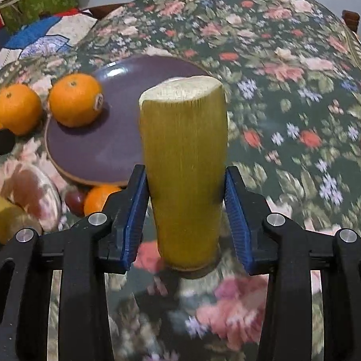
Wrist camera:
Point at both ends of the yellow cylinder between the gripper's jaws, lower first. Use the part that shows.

(189, 270) and (181, 76)

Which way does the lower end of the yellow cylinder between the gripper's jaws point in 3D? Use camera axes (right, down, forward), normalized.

[0.05, 0.82, 0.56]

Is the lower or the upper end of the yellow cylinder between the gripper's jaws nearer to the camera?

The upper end

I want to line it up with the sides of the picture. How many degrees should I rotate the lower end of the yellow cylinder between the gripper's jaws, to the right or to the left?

Turn it to the left by 3 deg

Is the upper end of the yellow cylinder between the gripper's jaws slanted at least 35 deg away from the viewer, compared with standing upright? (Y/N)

N

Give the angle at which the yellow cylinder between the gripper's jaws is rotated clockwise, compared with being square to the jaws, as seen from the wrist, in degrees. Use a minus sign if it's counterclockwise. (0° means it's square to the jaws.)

-3

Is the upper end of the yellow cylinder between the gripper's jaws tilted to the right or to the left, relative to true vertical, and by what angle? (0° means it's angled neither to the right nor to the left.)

To the left by 3 deg

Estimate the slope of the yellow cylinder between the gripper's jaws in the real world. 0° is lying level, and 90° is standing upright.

65 deg

